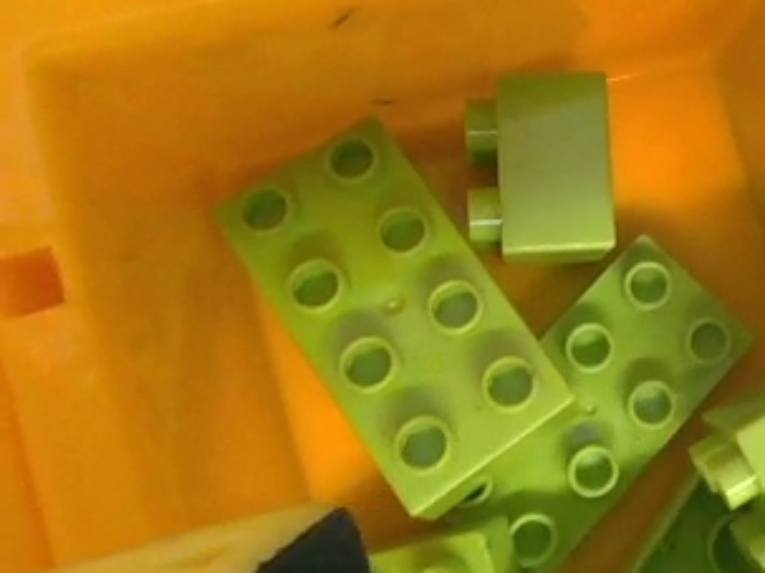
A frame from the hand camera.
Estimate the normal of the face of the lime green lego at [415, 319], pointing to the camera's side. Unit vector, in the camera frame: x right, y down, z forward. x=-0.23, y=-0.22, z=-0.95
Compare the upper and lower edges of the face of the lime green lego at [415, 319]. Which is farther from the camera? upper
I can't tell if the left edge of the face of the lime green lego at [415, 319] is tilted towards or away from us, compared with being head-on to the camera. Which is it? away
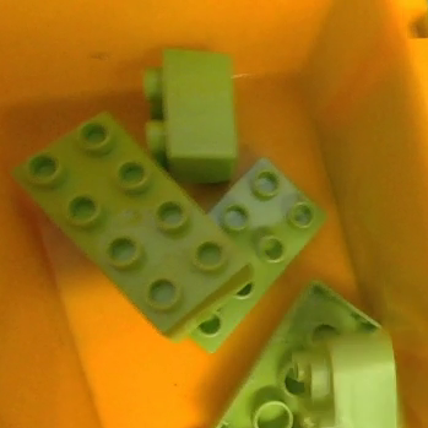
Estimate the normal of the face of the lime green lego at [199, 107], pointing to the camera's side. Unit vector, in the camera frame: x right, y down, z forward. x=0.09, y=-0.21, z=-0.97
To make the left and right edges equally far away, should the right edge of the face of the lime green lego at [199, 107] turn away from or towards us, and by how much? turn it 5° towards us
